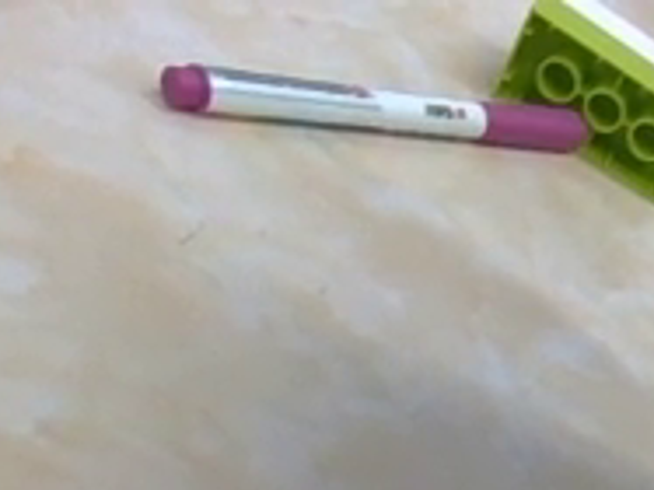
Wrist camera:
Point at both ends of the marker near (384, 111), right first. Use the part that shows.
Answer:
(589, 133) and (163, 86)
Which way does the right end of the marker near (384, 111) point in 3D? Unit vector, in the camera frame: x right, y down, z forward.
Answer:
[0.79, -0.03, 0.61]
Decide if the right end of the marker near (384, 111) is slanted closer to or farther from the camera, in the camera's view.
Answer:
Farther.
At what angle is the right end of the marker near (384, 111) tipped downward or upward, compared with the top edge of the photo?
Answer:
6° down.
